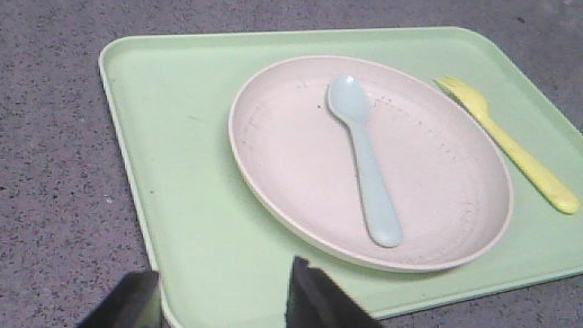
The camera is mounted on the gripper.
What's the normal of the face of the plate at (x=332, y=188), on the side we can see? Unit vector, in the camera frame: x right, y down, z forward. (0.24, -0.67, -0.70)
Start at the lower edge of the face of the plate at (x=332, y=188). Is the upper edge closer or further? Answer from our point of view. further
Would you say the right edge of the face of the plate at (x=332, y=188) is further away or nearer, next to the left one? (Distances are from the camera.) further away
